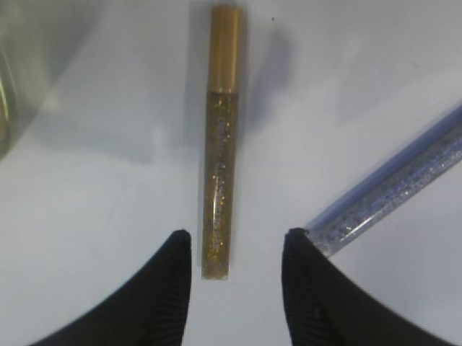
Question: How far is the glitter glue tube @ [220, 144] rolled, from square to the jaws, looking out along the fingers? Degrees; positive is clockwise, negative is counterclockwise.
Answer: 3

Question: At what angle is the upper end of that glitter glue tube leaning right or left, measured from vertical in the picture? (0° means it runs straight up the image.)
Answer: Right by 3°

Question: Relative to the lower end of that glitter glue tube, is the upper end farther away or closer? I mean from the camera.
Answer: Closer

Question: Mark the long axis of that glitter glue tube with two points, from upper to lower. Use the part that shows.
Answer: [226, 5] and [213, 278]

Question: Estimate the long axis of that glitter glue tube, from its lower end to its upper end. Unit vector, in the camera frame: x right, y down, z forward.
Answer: x=0.06, y=-0.92, z=-0.40

